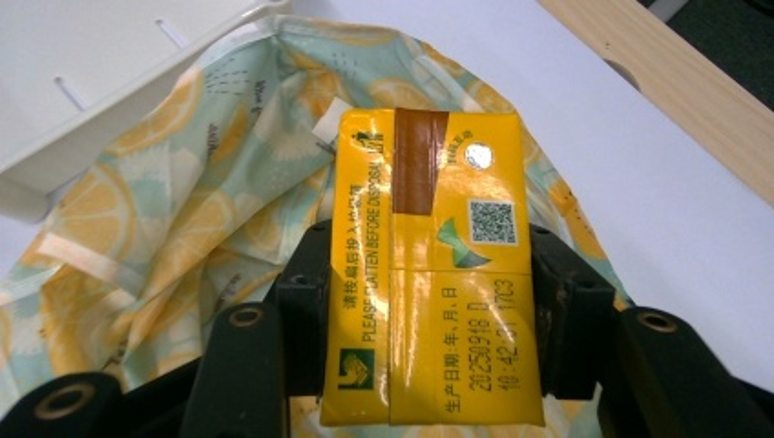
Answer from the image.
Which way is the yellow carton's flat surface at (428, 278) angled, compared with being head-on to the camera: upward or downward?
up
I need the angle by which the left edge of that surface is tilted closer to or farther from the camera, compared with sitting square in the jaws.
closer by 1 deg
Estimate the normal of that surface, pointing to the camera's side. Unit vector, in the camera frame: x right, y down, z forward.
(0.03, -0.29, -0.96)
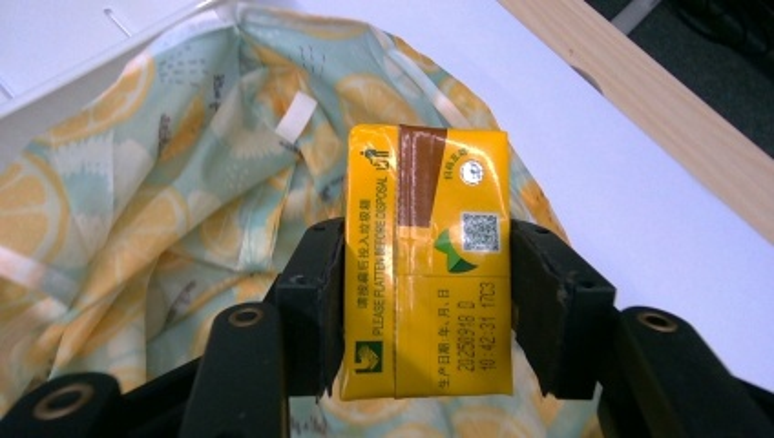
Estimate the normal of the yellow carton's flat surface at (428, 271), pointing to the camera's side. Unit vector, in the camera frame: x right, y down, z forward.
(0.06, -0.16, -0.99)
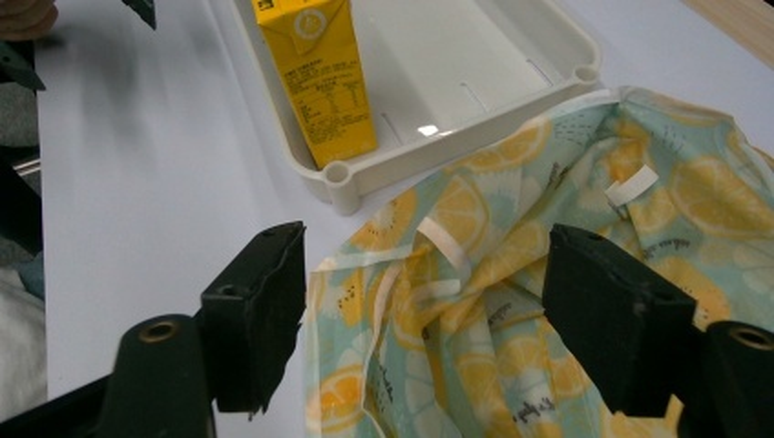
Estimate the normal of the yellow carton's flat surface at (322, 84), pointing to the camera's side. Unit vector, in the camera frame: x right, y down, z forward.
(0.36, 0.80, -0.48)
